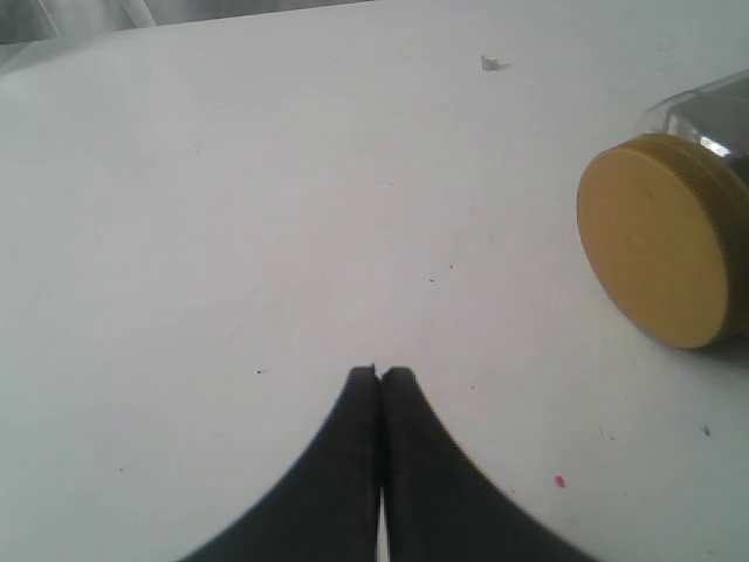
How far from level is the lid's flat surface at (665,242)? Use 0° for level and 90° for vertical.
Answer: 86°
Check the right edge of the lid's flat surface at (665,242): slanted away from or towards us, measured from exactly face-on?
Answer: towards
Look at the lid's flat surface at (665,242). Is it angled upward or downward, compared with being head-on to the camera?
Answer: down
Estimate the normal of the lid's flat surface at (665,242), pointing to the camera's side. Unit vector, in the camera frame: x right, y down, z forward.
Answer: (-0.93, 0.31, -0.22)
